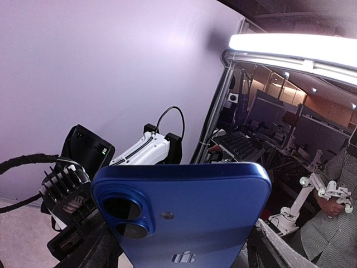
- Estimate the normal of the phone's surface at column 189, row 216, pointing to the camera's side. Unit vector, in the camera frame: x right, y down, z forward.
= [0.02, 0.50, -0.87]
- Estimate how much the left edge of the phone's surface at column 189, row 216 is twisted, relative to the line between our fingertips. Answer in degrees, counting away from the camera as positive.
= -1
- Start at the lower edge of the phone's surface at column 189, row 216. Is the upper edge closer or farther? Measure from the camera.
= Closer.
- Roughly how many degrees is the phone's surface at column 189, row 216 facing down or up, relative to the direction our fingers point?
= 4 deg down.
